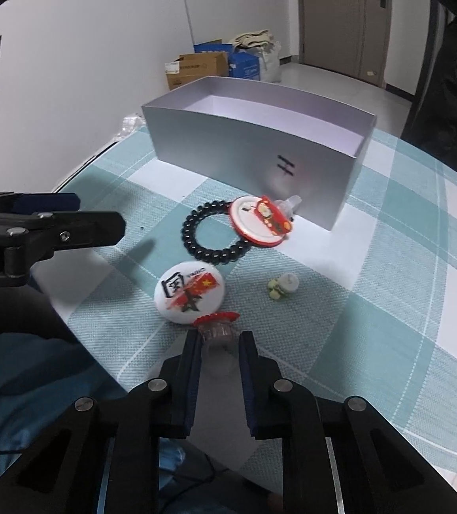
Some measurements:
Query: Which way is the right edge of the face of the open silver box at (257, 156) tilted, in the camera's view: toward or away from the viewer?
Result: Toward.
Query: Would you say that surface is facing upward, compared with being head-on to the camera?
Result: Nope.
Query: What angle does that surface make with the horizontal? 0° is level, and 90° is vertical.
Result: 90 degrees.
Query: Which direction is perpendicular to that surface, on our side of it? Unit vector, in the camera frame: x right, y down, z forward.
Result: [-0.58, 0.70, -0.42]
